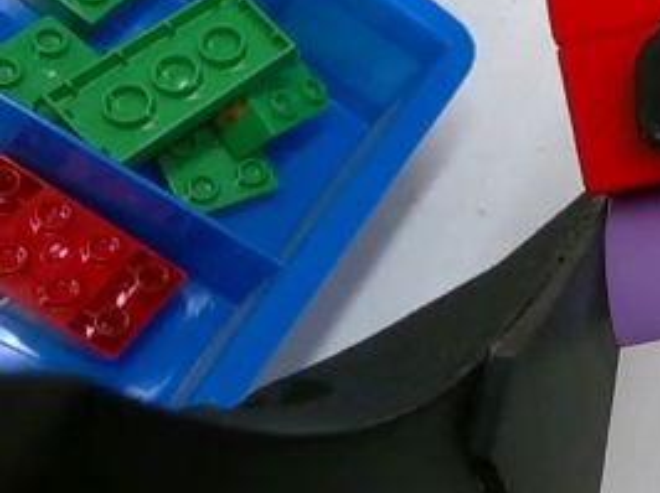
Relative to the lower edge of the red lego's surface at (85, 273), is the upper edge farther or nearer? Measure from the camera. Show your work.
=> Normal (right, down, forward): [0.30, -0.16, -0.94]
Result: Farther.
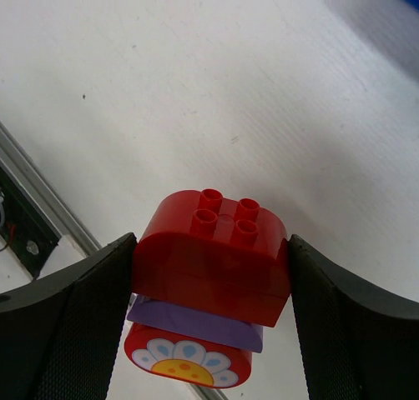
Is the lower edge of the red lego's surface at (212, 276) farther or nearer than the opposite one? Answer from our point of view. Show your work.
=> Normal (right, down, forward): [-0.13, 0.48, -0.87]
Result: Farther.
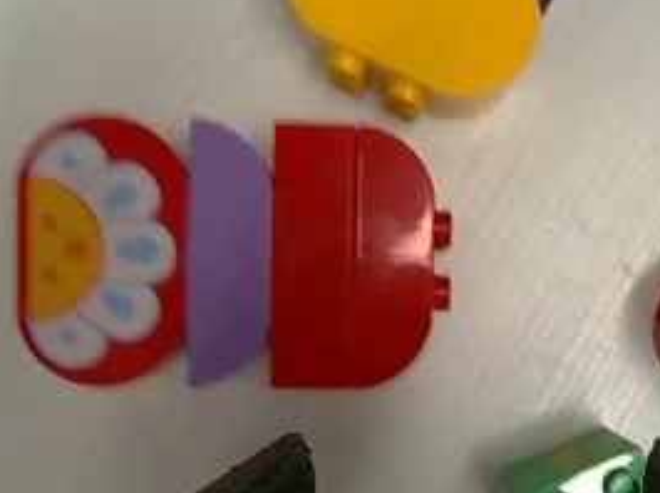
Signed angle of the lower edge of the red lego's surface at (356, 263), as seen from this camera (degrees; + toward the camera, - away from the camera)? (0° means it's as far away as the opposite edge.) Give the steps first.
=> Normal (right, down, forward): [-0.04, -0.06, -1.00]
Result: 3
